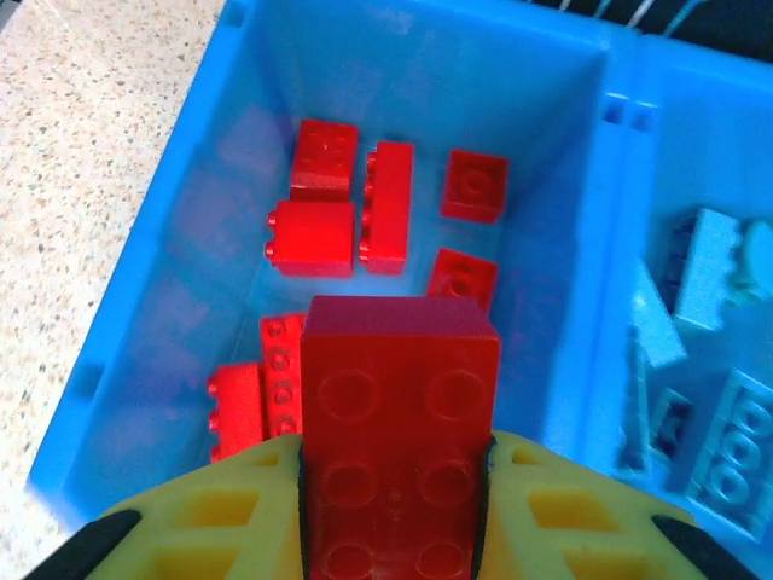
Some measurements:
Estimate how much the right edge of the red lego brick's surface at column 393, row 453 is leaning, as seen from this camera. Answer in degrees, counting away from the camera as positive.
5
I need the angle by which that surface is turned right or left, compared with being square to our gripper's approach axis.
Right by 5°.
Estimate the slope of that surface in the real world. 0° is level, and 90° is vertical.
26°.
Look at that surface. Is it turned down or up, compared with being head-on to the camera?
Down.
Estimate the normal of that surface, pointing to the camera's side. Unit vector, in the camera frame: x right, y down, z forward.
x=0.07, y=0.21, z=-0.97
